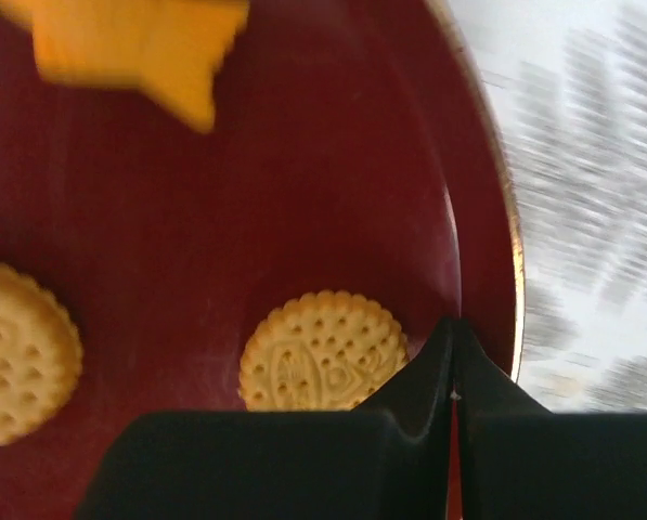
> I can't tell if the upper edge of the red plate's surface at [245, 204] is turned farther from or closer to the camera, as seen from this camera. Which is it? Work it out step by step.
Normal (right, down, forward): (-0.02, 0.27, -0.96)
Result: closer
